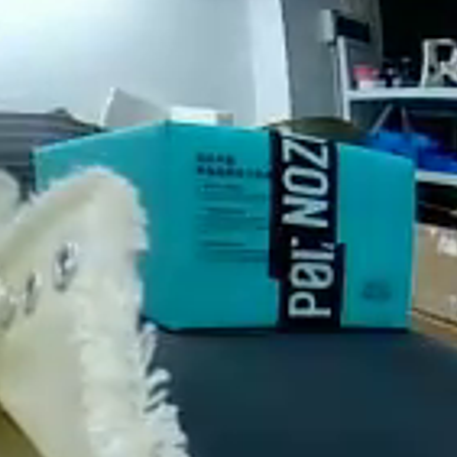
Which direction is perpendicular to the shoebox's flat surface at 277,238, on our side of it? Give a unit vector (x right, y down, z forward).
x=0.49, y=0.08, z=-0.87
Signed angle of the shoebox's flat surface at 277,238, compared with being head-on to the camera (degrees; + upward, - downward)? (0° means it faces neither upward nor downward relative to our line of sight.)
-7
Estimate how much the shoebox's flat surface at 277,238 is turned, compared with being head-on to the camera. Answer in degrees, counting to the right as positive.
33
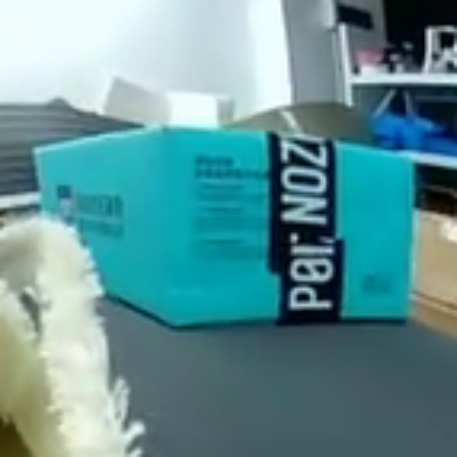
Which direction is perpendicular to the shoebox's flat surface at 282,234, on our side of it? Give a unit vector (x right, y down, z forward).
x=0.48, y=0.09, z=-0.87
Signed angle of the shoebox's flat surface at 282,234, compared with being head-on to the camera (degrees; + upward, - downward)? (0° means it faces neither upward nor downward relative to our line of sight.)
-7
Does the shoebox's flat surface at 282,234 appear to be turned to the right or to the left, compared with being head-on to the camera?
to the right
